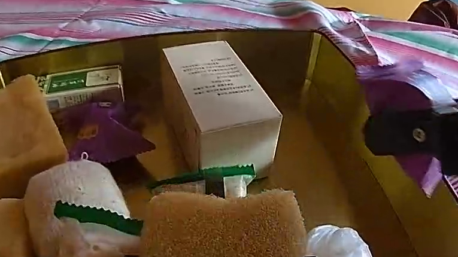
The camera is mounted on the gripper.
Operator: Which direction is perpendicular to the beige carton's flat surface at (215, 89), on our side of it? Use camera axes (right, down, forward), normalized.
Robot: x=0.08, y=-0.75, z=-0.65
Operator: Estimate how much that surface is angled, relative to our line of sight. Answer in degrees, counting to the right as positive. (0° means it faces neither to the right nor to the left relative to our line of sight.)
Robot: 6
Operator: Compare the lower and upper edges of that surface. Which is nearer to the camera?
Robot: The lower edge
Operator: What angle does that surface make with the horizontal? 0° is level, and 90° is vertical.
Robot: 1°
